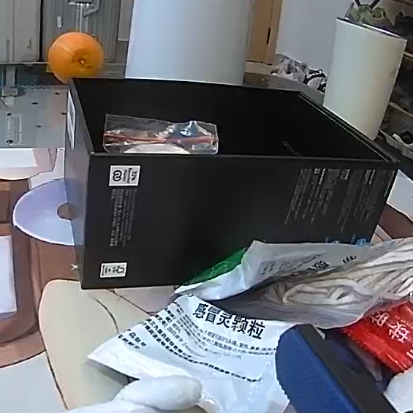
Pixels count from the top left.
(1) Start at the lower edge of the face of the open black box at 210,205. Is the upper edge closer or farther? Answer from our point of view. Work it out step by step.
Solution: Normal (right, down, forward): (0.34, 0.53, -0.78)
Result: closer
